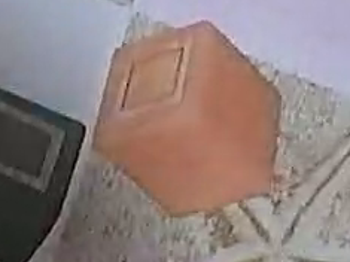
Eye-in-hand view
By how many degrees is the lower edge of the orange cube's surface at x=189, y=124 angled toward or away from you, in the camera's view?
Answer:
toward by 14°
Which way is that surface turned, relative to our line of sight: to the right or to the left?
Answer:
right
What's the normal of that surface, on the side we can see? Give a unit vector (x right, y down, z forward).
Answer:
x=0.28, y=-0.23, z=-0.93
